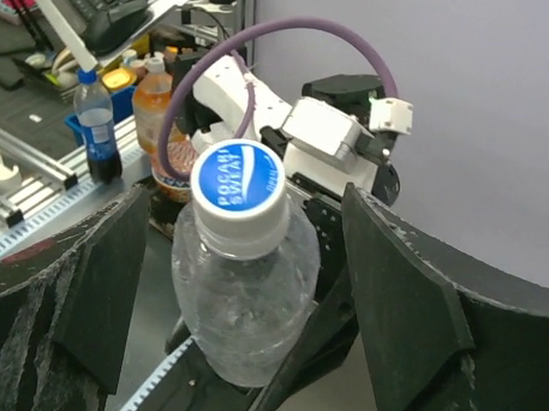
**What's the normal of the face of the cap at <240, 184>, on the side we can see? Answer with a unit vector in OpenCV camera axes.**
[0.01, -0.37, -0.93]

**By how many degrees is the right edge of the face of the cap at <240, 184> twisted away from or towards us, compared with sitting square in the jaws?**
Towards by 2 deg

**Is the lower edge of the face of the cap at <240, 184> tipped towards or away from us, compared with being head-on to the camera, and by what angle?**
Towards by 24 deg

